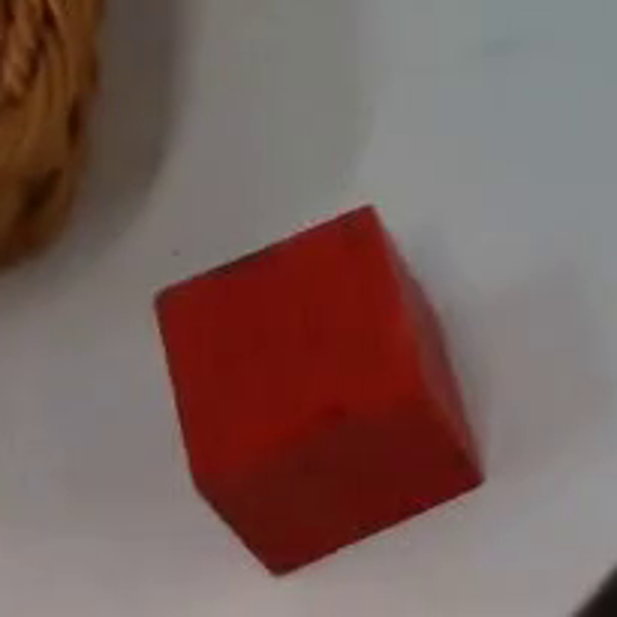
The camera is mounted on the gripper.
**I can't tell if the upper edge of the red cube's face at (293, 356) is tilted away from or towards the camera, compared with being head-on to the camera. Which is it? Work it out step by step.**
Normal (right, down, forward): [-0.32, -0.50, -0.81]
Result: away from the camera

